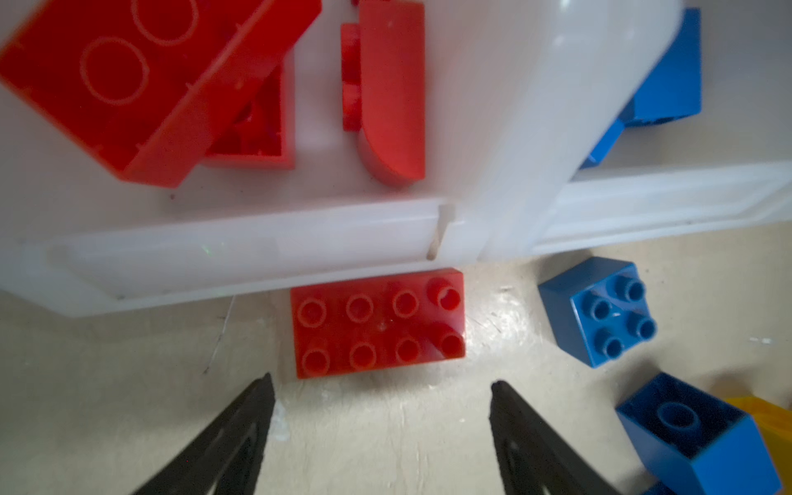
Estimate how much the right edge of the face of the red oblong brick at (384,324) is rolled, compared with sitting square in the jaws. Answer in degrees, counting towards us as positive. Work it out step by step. Normal (right, down, forward): [0.16, -0.01, -0.99]
Line between the fingertips: [1.00, 0.00, 0.06]
Result: -6
